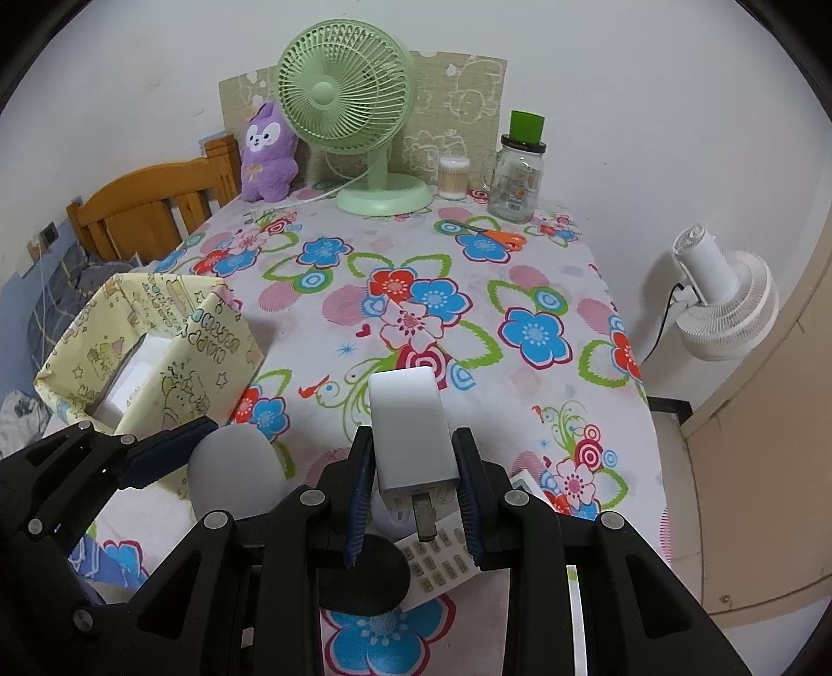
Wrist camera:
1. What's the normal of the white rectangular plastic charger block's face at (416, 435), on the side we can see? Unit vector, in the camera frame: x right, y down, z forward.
[-0.03, -0.68, -0.73]
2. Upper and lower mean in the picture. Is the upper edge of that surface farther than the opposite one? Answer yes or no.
Yes.
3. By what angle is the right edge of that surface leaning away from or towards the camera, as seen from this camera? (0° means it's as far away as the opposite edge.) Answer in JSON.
{"direction": "towards", "degrees": 2}
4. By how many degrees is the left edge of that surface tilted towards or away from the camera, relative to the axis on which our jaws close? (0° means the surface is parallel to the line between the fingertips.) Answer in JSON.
{"direction": "away", "degrees": 2}
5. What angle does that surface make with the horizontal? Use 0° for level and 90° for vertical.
3 degrees.
